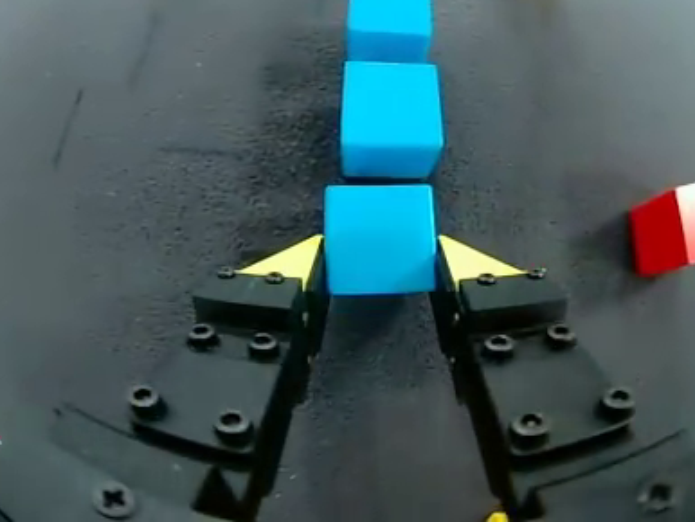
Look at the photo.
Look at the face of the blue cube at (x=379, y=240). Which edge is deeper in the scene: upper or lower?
Upper.
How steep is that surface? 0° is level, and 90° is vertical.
0°.
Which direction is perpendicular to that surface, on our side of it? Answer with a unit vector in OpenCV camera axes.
x=-0.02, y=-0.09, z=-1.00
